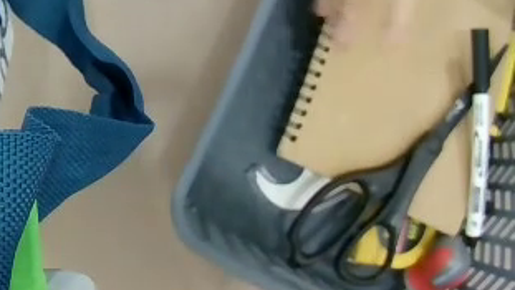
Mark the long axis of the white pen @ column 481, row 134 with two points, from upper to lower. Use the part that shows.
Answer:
column 480, row 29 and column 472, row 239
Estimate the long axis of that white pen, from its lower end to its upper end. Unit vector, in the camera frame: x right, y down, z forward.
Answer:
x=0.01, y=-0.99, z=-0.13
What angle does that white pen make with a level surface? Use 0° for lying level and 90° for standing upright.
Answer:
9 degrees
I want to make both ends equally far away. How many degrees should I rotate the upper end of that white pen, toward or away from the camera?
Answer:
Turn it 6 degrees away from the camera
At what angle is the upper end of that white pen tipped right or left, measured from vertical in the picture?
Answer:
2 degrees right
